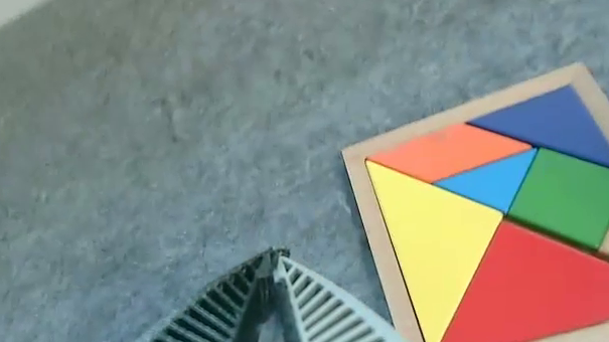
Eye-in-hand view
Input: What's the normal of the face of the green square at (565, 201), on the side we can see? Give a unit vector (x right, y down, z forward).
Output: x=-0.32, y=-0.42, z=-0.85
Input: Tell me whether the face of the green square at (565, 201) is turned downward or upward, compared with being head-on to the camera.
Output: up
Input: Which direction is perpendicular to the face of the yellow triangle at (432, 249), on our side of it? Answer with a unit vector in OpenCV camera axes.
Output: x=-0.34, y=-0.39, z=-0.86
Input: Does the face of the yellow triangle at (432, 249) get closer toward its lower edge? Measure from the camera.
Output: yes
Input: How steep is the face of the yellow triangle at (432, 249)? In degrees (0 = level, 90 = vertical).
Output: 1 degree
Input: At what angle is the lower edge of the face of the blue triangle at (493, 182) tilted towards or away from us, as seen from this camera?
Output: towards by 24 degrees
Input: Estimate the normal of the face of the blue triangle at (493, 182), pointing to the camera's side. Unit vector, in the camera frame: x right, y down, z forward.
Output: x=-0.33, y=-0.42, z=-0.84
